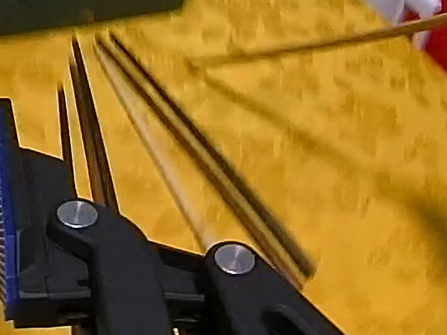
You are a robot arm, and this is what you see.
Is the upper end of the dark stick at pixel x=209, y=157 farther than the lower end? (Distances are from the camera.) Yes
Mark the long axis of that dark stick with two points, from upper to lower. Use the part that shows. x=102, y=36 and x=308, y=279
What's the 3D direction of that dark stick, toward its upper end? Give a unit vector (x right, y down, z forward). (-0.61, -0.69, 0.38)
